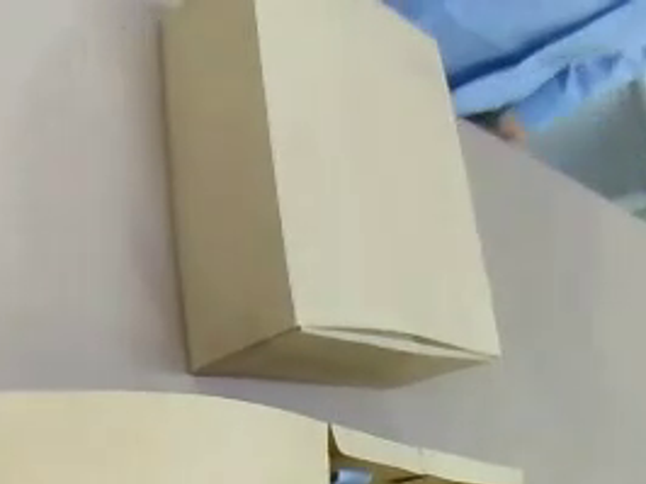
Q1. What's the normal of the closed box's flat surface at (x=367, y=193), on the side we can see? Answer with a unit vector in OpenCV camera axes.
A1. (0.69, -0.34, -0.64)

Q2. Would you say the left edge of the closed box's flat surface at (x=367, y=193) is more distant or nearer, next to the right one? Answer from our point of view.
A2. nearer

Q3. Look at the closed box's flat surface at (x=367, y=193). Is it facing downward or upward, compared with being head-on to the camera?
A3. up

